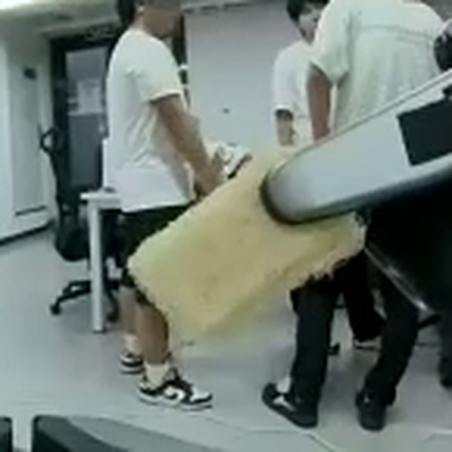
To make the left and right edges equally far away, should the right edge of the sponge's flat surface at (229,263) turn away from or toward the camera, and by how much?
turn it toward the camera by 4°
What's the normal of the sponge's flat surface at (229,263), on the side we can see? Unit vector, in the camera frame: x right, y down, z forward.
(0.05, -0.14, -0.99)
